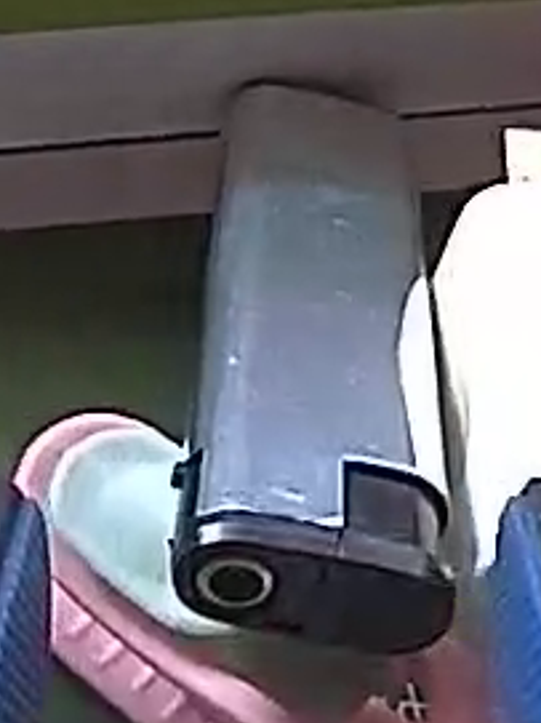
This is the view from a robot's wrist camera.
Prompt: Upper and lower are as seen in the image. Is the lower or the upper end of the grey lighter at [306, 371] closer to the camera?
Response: lower

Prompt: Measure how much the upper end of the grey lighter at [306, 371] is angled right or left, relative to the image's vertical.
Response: 0 degrees

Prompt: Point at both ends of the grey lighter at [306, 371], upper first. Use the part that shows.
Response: [306, 82] and [305, 660]

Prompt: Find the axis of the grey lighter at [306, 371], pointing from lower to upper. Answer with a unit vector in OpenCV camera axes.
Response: (0.02, -0.64, 0.77)

